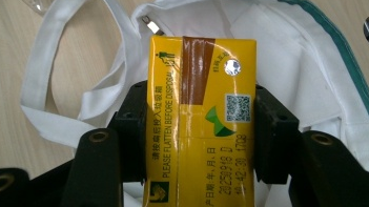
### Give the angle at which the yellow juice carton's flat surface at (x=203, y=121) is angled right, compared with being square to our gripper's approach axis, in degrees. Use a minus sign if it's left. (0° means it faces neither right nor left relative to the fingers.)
3

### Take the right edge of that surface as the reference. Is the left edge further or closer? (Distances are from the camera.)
closer

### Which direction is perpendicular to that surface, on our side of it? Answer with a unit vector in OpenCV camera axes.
x=0.11, y=0.00, z=-0.99

